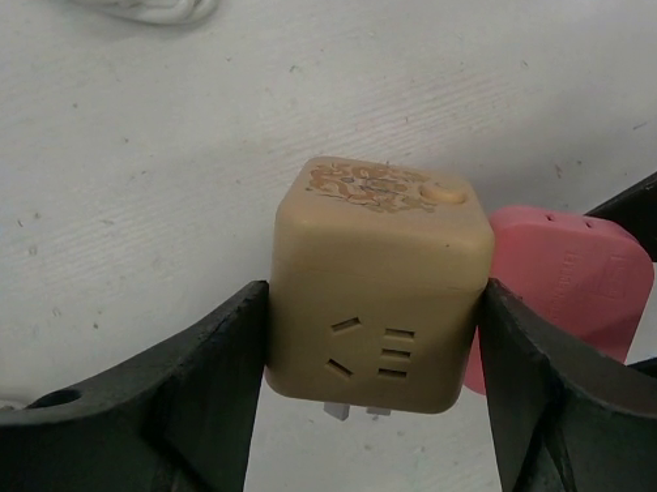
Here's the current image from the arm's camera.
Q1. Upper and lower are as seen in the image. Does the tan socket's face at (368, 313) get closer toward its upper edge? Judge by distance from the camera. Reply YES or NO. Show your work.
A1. Normal (right, down, forward): x=-0.12, y=0.40, z=-0.91
Result: YES

